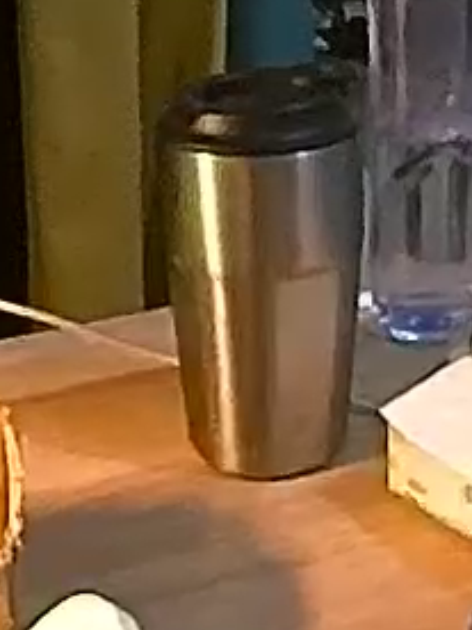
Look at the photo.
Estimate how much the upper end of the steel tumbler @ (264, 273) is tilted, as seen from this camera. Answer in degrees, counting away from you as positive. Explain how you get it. Ends: upper (259, 68); lower (264, 478)
Axis, lower to upper (right, down, forward): [-0.02, -0.92, -0.40]
Result: -23
